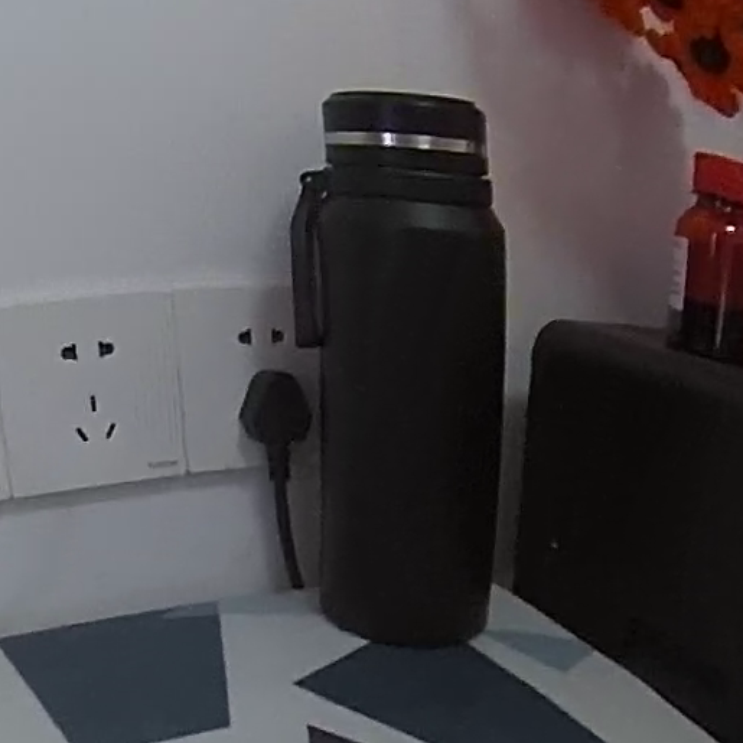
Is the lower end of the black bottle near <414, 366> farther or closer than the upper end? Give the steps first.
Ends: lower <402, 644>; upper <407, 93>
Axis, upper to lower (right, down, forward): x=-0.04, y=0.99, z=0.16
Result: farther
